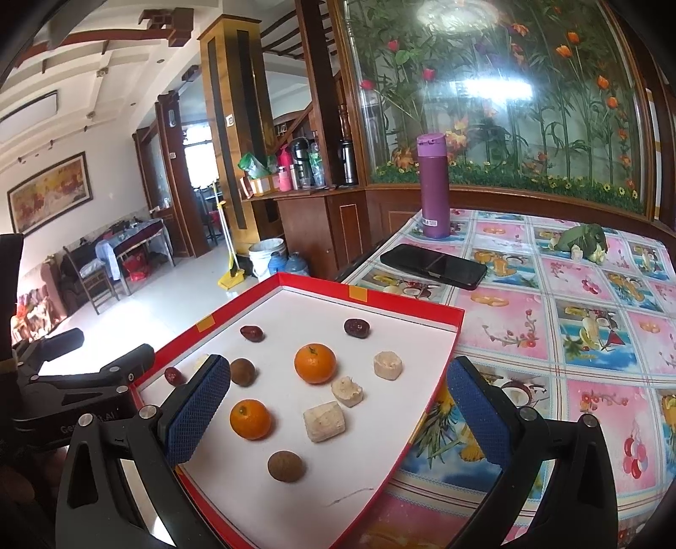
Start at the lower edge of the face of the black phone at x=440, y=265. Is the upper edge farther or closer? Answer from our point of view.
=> Farther.
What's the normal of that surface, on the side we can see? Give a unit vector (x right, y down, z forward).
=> (-0.13, -0.87, -0.48)
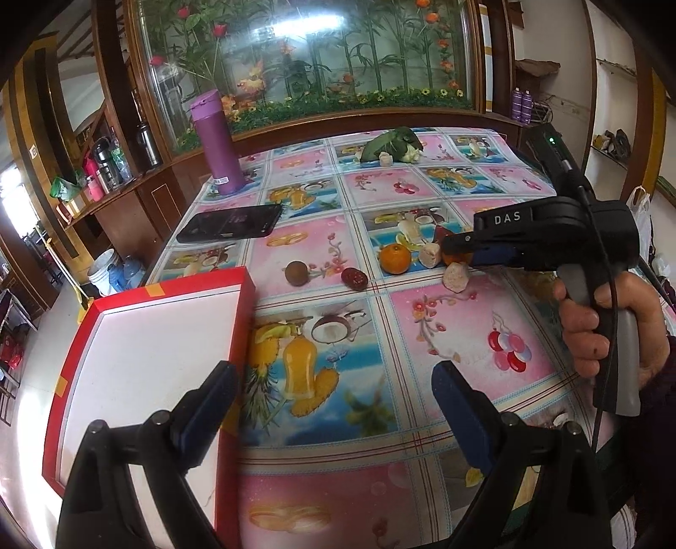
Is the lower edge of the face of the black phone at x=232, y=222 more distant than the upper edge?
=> No.
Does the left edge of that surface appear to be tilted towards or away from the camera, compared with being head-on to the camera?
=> Away from the camera.
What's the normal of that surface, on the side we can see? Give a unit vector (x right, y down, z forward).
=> (-0.07, -0.71, -0.70)
